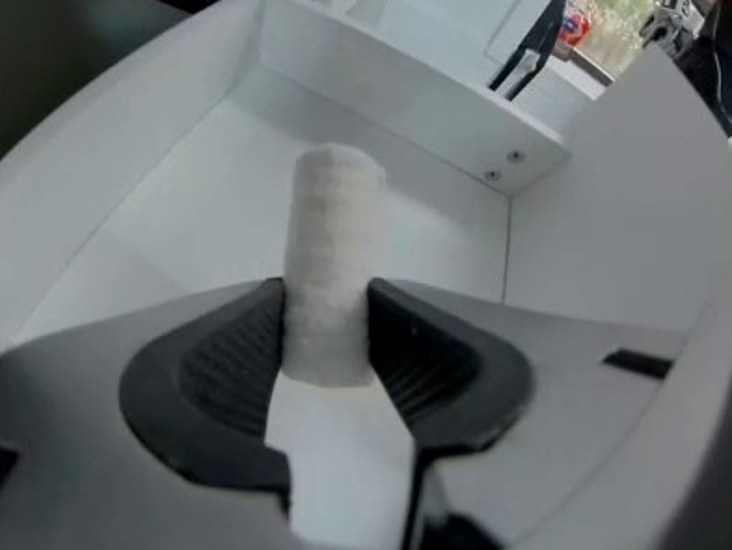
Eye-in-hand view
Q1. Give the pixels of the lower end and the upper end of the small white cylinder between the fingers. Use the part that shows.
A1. x=319, y=386 and x=337, y=144

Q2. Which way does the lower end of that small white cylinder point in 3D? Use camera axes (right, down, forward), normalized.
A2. (-0.06, 0.99, 0.10)

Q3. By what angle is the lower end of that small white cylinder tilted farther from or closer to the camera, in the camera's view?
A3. 4 deg farther

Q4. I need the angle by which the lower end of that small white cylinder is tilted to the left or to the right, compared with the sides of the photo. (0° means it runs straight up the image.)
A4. 4 deg left

